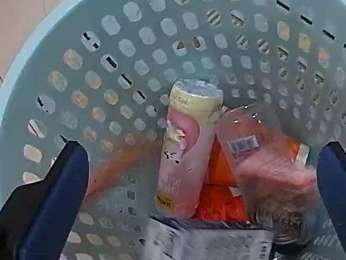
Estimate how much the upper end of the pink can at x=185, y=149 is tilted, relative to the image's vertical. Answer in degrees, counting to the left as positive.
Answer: -10
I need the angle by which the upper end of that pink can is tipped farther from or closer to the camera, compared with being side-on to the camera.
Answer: 25 degrees closer to the camera.
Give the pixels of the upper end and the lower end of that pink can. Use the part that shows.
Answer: x=197, y=79 and x=173, y=218
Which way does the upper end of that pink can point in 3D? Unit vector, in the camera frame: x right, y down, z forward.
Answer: [0.15, -0.92, -0.37]
